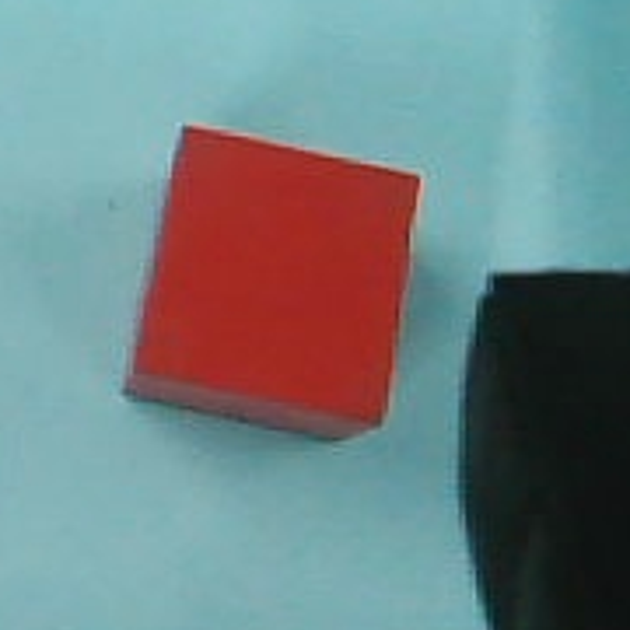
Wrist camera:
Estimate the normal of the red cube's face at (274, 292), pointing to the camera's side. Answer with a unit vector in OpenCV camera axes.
x=0.15, y=-0.11, z=-0.98

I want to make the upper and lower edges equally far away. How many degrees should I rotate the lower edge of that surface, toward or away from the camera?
turn it away from the camera by 7°

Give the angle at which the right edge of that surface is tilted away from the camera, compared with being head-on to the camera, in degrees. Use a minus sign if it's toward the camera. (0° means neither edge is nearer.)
8

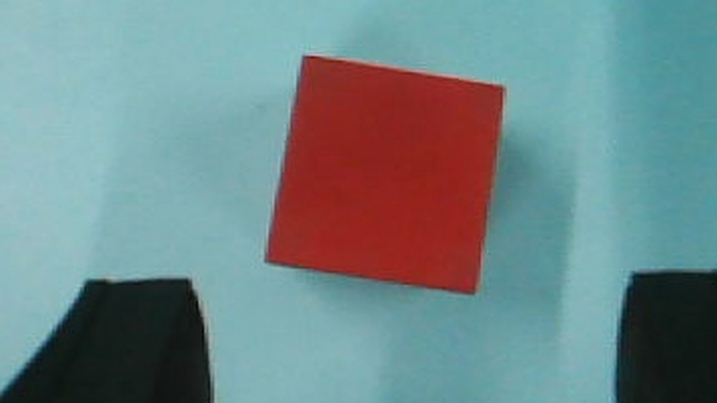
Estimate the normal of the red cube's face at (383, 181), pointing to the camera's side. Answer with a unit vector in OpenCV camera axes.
x=0.02, y=-0.05, z=-1.00

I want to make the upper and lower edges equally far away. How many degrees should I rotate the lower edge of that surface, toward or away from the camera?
turn it away from the camera by 4°

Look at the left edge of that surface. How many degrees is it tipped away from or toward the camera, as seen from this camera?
toward by 3°

